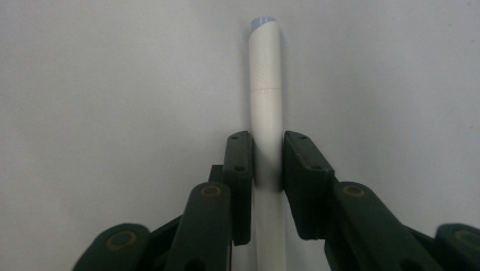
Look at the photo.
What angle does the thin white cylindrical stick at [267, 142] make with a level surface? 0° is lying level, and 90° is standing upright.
1 deg
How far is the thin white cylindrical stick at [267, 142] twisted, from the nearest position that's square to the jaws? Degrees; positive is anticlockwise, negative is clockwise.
3
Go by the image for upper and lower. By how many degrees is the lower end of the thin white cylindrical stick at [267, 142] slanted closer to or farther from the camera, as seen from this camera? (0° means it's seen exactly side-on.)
10 deg farther from the camera
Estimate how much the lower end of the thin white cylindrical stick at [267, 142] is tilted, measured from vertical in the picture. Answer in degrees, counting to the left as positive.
-2
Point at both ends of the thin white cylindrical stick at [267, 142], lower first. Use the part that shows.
[271, 270] and [263, 17]
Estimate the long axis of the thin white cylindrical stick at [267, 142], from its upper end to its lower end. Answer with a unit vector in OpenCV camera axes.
x=0.04, y=0.99, z=0.10
